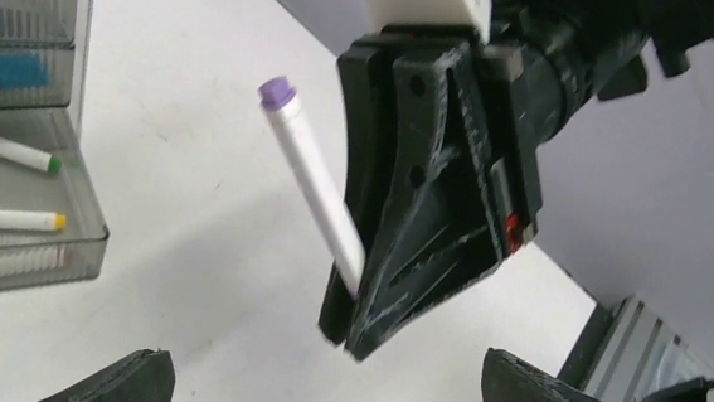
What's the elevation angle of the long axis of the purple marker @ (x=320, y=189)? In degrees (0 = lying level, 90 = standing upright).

41°

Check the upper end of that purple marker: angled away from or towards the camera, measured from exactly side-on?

Towards

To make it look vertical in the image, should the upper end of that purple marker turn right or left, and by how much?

Turn it right by 24°

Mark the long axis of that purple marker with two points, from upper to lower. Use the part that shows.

(x=271, y=79) and (x=366, y=291)

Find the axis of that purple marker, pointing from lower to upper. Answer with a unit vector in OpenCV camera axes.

[-0.34, -0.82, -0.46]

